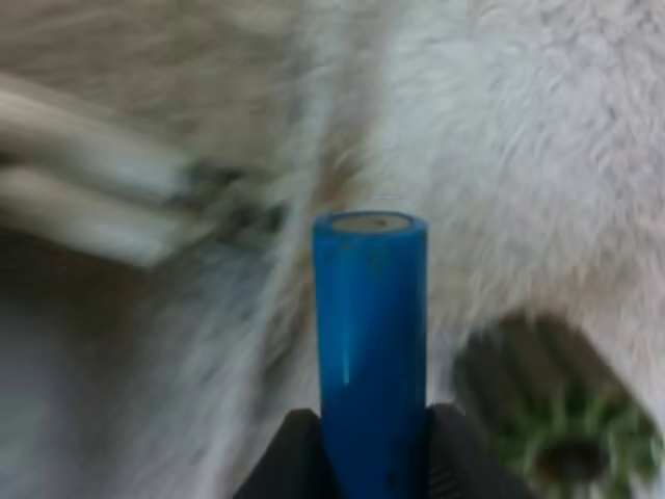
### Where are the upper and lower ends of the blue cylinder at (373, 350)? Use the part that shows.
(370, 212) and (375, 498)

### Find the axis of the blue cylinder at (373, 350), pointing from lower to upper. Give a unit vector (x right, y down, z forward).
x=-0.03, y=-0.96, z=-0.27

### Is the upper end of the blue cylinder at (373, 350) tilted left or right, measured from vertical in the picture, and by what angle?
1 deg left.

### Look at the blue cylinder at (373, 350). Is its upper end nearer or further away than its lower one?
Nearer.

